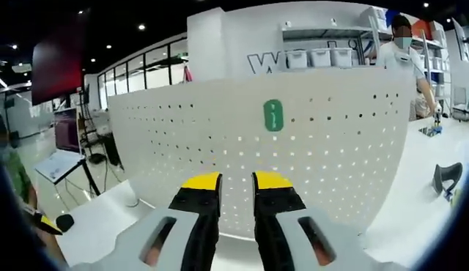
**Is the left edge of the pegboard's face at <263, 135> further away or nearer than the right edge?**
further away

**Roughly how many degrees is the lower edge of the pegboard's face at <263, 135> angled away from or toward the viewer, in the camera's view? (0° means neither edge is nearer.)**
away by 20 degrees

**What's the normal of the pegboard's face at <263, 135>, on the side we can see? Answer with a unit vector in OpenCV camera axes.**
(-0.33, 0.34, -0.88)

